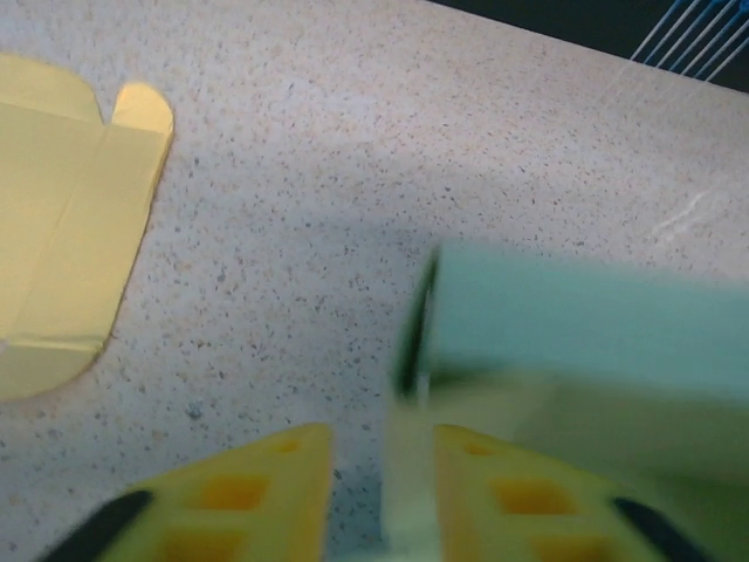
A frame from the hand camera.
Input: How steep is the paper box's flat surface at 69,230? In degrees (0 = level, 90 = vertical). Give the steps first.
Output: Normal (right, down, forward): x=0.26, y=-0.48, z=-0.83
Up: x=0.27, y=-0.49, z=-0.83
Result: 1°
